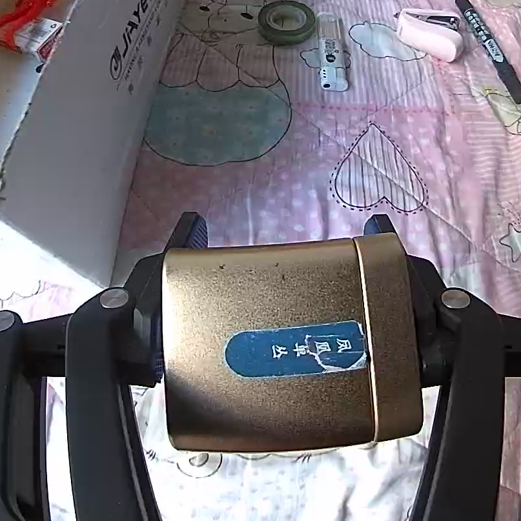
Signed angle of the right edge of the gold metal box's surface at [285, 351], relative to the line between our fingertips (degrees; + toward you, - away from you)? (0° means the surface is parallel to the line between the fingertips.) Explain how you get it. Normal (right, down, forward): (-0.06, -0.17, -0.98)
Line between the fingertips: (1.00, 0.01, -0.04)
Result: 1
